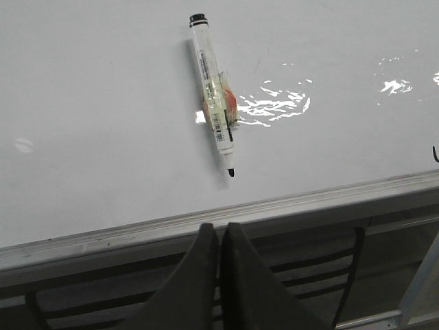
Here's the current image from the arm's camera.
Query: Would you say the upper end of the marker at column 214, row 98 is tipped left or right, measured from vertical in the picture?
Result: left
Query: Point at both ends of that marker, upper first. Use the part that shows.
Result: column 196, row 14 and column 231, row 176
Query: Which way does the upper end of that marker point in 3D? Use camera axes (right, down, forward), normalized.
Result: x=-0.21, y=-0.95, z=-0.21
